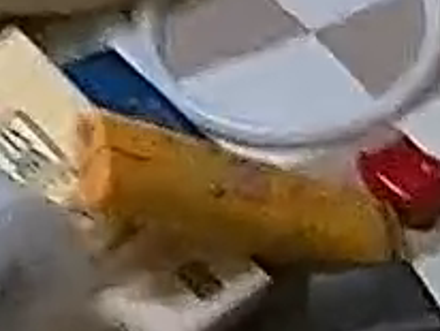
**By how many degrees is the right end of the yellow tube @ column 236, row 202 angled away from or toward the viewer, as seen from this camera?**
31 deg away from the viewer

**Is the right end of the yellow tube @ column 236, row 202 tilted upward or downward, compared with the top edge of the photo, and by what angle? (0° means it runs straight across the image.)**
15 deg downward

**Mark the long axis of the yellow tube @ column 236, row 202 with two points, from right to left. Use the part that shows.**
column 398, row 245 and column 73, row 159

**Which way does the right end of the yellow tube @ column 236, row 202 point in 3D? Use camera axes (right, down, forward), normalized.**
(0.84, 0.24, 0.49)

